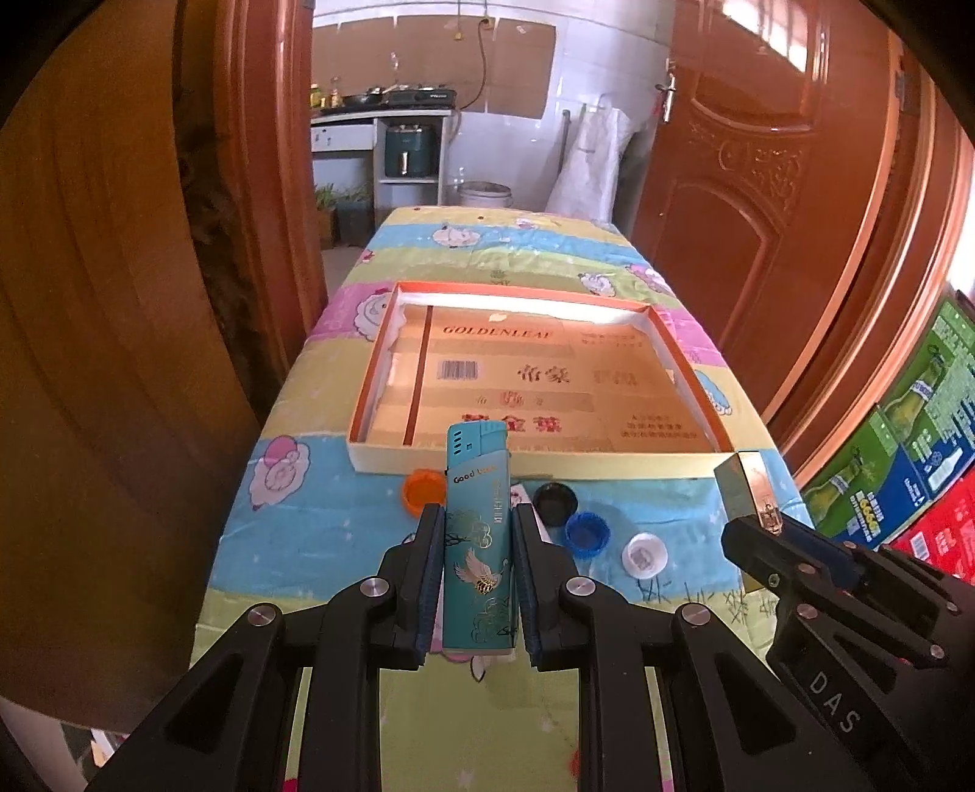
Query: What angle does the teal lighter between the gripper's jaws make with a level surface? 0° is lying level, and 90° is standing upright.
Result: 11°
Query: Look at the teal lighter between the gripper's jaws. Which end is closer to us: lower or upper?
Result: the lower end
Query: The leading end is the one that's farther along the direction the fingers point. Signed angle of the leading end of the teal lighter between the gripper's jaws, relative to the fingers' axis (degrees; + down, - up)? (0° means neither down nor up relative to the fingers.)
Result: -43
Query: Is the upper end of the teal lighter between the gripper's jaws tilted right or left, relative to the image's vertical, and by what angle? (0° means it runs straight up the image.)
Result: right by 1°
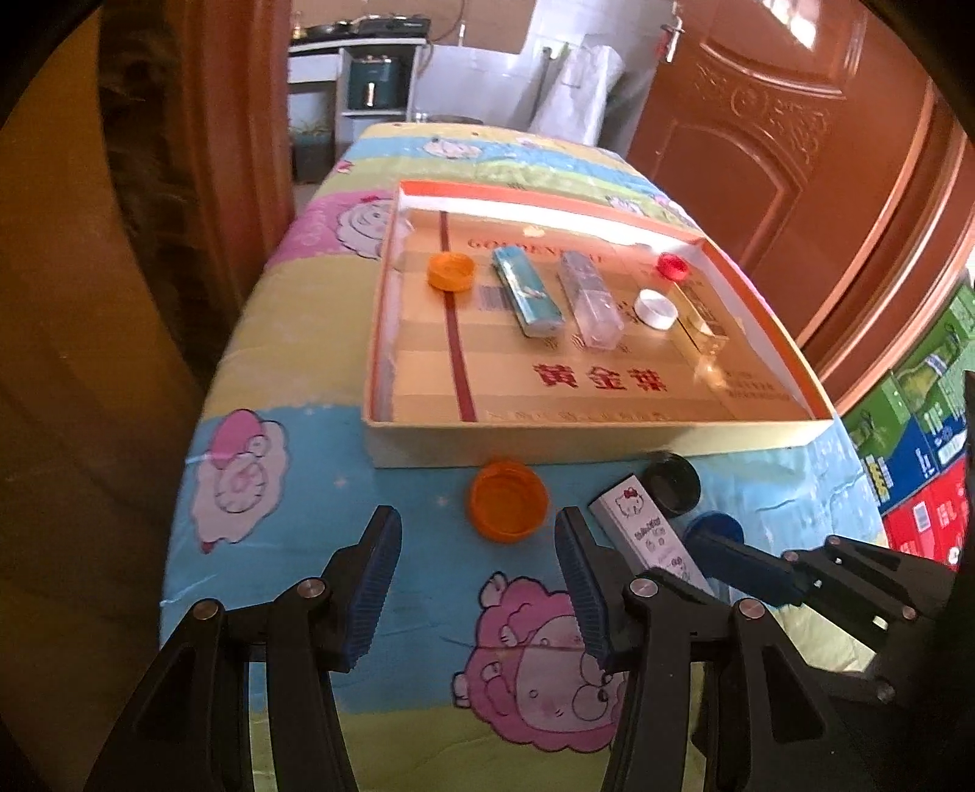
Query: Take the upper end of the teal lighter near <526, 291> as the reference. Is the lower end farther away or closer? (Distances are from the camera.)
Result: closer
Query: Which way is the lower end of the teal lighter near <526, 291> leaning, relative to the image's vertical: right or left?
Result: right
